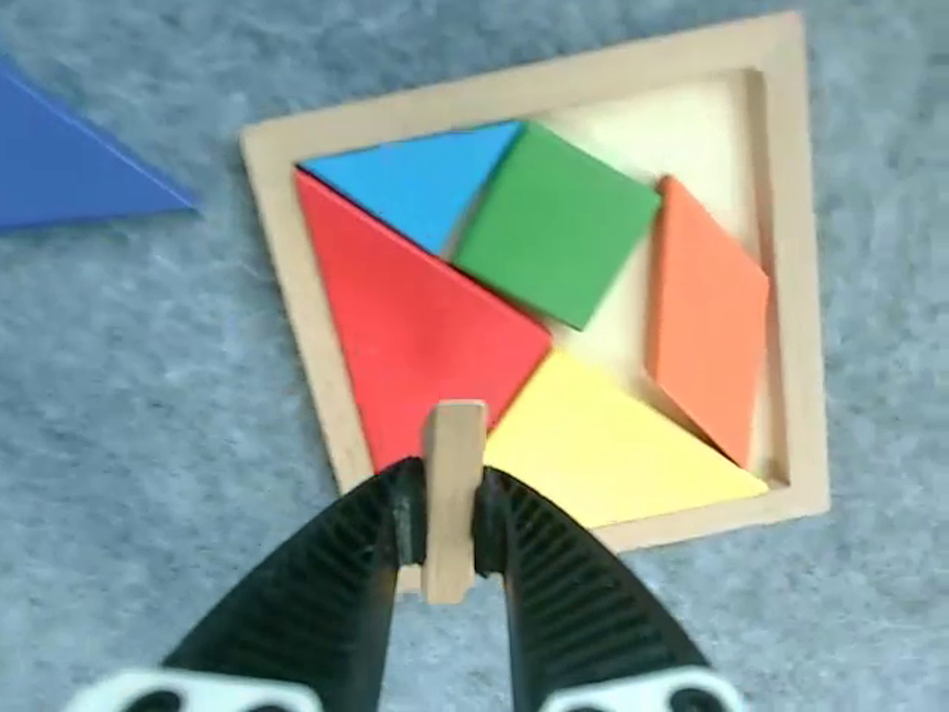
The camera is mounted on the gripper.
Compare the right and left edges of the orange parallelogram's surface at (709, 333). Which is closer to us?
left
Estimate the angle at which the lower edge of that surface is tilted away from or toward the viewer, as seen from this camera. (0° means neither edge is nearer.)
away by 14°
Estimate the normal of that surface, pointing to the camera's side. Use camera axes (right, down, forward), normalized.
(0.08, 0.25, -0.97)
